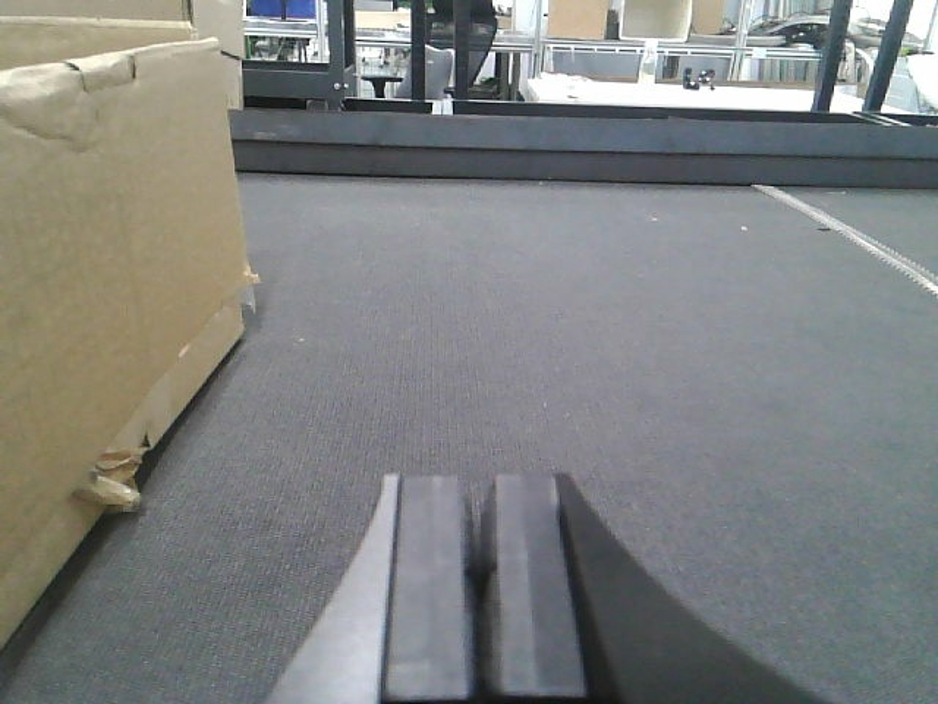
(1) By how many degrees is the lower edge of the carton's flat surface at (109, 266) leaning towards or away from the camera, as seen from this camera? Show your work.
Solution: Normal (right, down, forward): x=1.00, y=0.05, z=0.00
Result: away by 4 degrees
